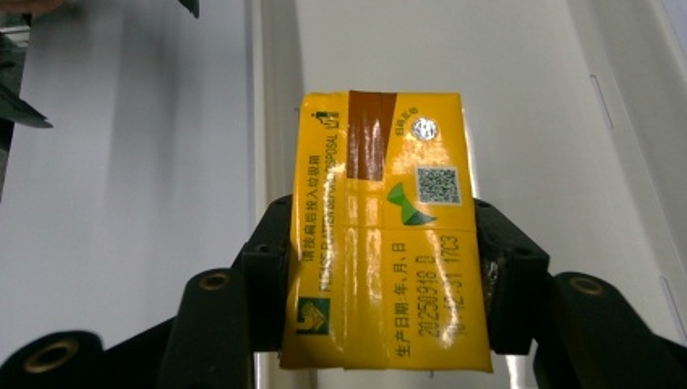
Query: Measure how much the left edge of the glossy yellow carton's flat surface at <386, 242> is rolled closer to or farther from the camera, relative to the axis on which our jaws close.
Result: 2 degrees farther from the camera.
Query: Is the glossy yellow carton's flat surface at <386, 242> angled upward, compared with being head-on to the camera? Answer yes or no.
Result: Yes.
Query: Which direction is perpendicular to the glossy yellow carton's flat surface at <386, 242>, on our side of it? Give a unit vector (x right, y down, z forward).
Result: [-0.02, -0.34, -0.94]
